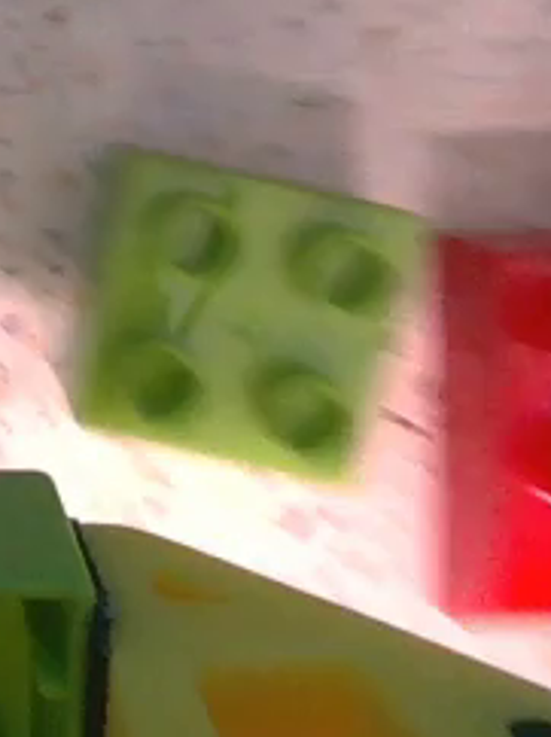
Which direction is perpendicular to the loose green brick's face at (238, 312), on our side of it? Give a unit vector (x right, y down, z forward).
x=0.19, y=0.21, z=-0.96

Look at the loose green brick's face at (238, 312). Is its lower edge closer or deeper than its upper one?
Deeper

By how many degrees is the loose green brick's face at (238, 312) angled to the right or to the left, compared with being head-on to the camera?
Right by 10°

